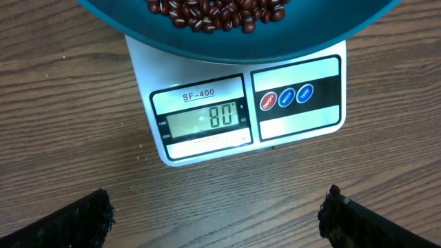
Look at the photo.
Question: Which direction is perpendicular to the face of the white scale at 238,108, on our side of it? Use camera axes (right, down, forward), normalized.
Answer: x=0.09, y=0.30, z=-0.95

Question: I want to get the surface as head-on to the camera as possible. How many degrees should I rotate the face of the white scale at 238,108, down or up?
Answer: Turn it up by 14°.

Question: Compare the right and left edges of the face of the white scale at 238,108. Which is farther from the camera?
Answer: Right.

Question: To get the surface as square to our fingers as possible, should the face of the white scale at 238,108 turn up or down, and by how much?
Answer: Turn it down by 8°.

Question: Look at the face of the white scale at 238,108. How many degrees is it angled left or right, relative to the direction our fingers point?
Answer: Right by 6°.

